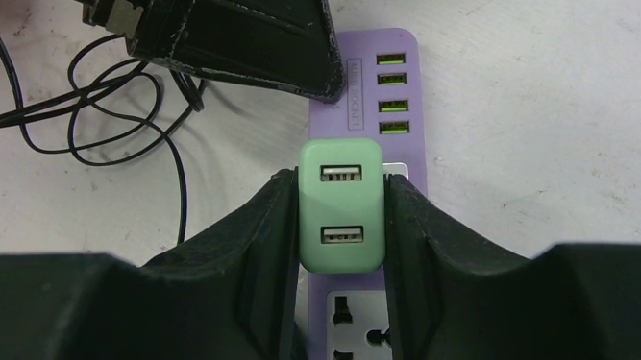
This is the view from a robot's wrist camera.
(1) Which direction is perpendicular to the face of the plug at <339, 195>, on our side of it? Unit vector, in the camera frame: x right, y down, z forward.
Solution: (-0.06, -0.09, -0.99)
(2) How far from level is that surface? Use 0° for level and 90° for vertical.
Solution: 7 degrees
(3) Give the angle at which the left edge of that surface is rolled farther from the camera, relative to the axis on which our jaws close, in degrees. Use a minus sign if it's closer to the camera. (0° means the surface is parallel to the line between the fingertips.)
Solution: 0
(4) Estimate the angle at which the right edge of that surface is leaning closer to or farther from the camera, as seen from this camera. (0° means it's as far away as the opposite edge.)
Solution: closer by 1 degree
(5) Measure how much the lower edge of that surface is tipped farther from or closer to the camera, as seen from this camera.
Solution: closer by 3 degrees
